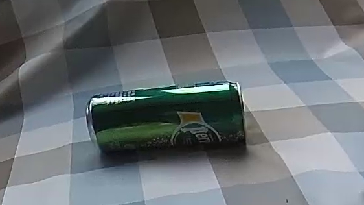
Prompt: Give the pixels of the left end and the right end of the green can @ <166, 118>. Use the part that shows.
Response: <88, 126> and <244, 114>

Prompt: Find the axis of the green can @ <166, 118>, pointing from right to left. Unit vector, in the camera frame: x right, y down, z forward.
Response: [-0.99, 0.11, 0.04]

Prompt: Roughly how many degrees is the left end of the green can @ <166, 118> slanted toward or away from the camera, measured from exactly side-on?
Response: 4 degrees away

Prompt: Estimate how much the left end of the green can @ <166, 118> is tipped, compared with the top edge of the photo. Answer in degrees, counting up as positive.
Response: -4

